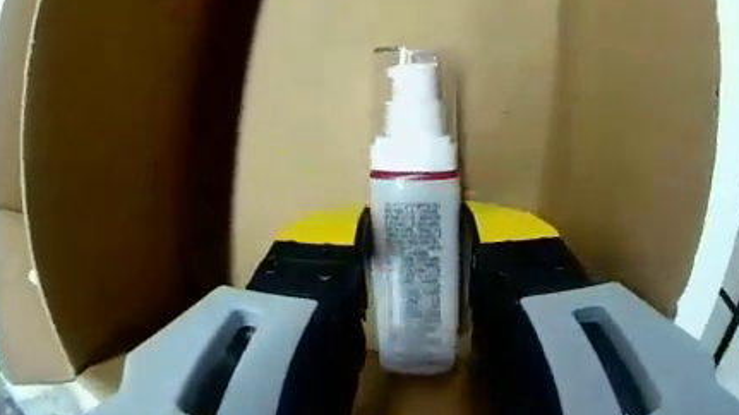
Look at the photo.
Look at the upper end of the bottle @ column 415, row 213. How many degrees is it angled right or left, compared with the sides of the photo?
left by 1°
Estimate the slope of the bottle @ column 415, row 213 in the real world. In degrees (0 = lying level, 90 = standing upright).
14°
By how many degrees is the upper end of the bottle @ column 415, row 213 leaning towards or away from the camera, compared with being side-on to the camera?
towards the camera by 4°
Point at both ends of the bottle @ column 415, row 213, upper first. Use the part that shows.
column 413, row 48 and column 418, row 373
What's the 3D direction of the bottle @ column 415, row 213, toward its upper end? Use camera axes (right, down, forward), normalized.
[0.01, -1.00, -0.03]
